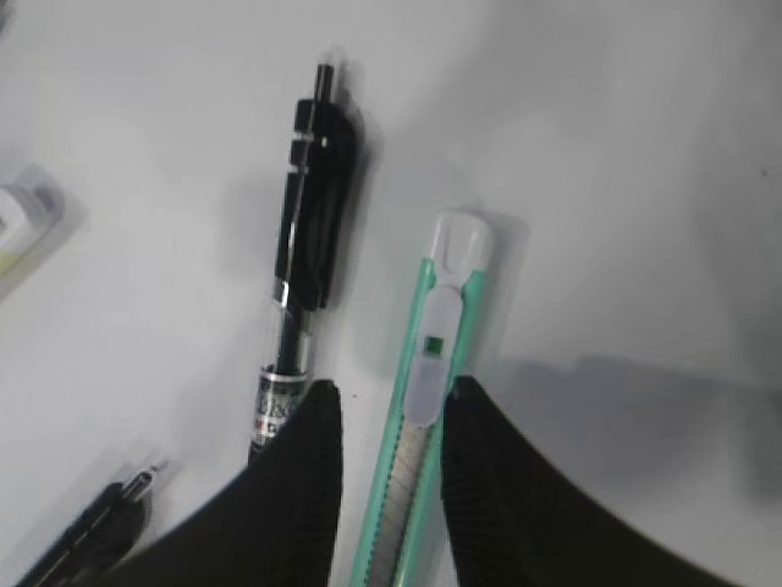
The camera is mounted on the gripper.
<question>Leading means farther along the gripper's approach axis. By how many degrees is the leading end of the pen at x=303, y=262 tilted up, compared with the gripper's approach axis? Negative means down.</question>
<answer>71</answer>
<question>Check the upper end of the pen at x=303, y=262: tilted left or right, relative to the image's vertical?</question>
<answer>Right</answer>
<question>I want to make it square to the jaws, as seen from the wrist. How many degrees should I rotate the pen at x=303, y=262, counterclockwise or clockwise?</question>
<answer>Turn it counterclockwise by 11°</answer>
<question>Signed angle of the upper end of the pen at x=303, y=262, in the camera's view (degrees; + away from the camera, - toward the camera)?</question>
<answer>-7</answer>
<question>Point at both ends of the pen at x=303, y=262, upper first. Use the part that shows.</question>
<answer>x=335, y=66 and x=270, y=461</answer>
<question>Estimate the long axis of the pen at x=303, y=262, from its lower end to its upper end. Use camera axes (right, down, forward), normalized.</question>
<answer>x=0.18, y=-0.98, z=-0.13</answer>
